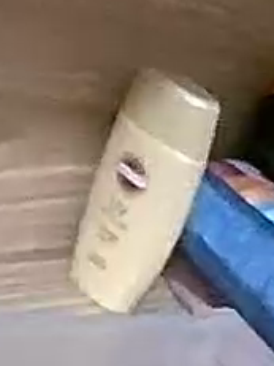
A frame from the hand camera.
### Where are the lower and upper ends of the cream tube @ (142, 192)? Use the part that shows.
(98, 307) and (180, 76)

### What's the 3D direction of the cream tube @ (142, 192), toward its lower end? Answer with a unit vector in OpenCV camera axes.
(-0.35, 0.87, 0.34)

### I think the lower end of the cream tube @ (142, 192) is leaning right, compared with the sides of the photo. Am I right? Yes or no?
No

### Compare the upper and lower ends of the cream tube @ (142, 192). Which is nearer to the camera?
The upper end

